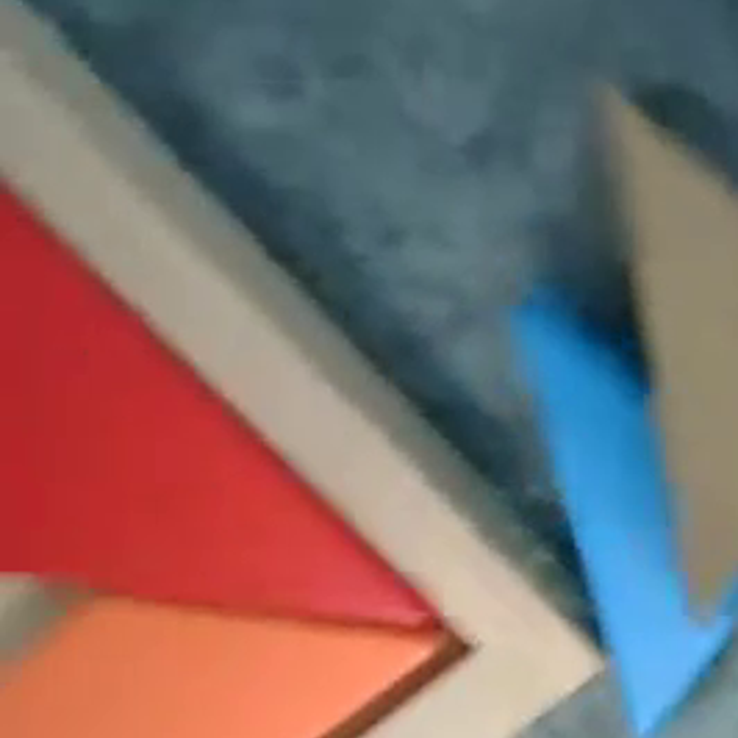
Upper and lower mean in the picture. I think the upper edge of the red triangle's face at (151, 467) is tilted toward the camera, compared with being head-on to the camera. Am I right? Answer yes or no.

yes

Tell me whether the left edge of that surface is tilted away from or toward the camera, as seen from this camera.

away

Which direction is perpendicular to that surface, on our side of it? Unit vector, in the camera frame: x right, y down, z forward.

[-0.38, 0.20, -0.90]

